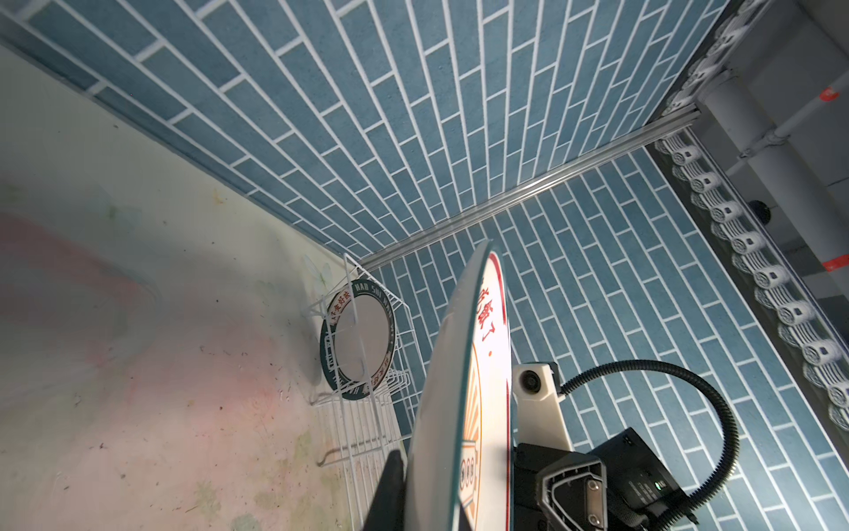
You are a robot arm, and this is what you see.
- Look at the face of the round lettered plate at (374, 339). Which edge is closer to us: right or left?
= the right edge
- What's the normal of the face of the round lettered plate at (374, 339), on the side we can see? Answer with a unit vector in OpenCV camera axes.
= x=-0.57, y=-0.26, z=-0.78
